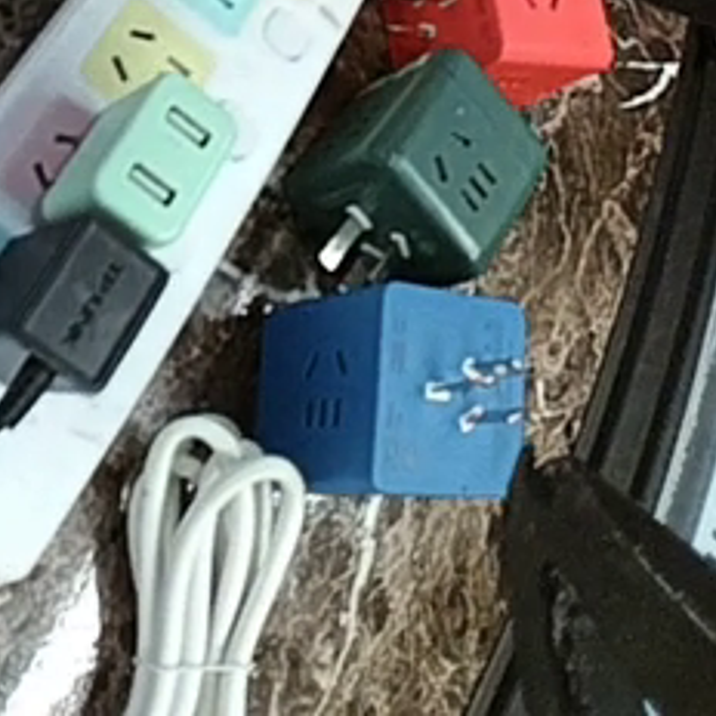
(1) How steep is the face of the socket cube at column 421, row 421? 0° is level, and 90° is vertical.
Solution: 2°
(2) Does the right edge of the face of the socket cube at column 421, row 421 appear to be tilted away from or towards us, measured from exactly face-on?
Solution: away
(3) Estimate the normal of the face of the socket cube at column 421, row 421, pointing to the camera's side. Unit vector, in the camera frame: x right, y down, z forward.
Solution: [0.62, -0.08, -0.78]
